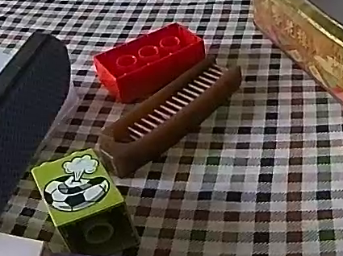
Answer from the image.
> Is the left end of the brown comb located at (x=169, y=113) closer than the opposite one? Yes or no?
yes
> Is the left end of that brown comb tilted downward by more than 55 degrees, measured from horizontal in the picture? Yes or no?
no
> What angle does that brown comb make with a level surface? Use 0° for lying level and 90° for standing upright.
1 degree
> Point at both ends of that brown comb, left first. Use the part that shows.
(x=102, y=162) and (x=234, y=63)
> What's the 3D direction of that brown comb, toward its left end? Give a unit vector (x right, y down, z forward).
(-0.68, 0.55, -0.49)
